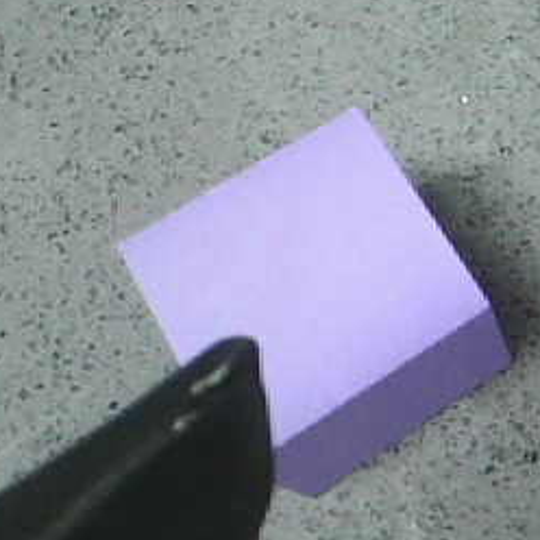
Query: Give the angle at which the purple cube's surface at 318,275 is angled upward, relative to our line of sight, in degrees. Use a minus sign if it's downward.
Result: 16
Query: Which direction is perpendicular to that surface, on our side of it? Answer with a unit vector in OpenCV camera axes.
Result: [-0.27, -0.27, -0.92]
